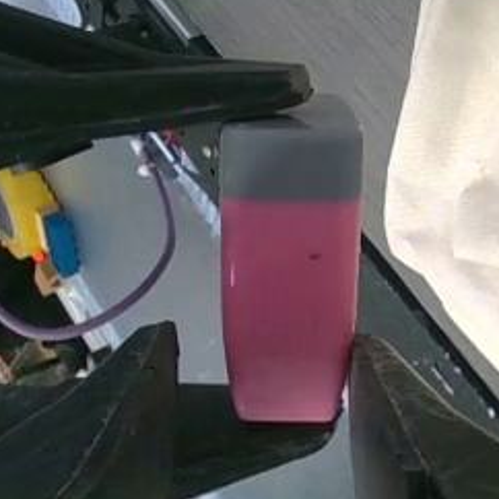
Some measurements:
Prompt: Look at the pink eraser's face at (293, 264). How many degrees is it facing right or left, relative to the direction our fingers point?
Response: 1° right

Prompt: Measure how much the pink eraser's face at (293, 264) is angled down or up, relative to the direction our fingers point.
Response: 33° up

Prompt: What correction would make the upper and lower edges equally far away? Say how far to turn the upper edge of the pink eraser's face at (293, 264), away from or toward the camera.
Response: turn it 19° away from the camera

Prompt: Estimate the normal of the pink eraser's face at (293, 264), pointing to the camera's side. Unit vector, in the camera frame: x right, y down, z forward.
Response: (-0.02, 0.31, -0.95)

